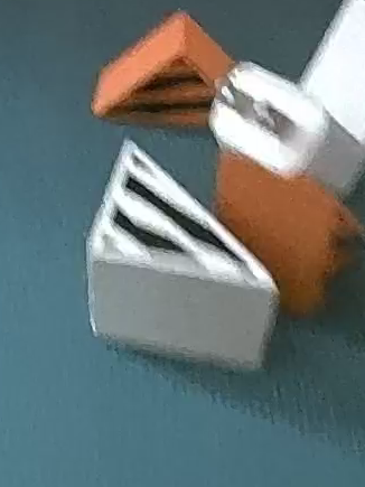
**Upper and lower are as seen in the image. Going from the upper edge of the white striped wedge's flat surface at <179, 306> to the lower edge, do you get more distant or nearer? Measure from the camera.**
more distant

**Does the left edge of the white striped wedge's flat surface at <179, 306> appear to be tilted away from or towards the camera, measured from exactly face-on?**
away

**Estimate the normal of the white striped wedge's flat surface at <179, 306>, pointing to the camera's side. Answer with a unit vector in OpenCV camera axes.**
(-0.13, 0.67, -0.73)

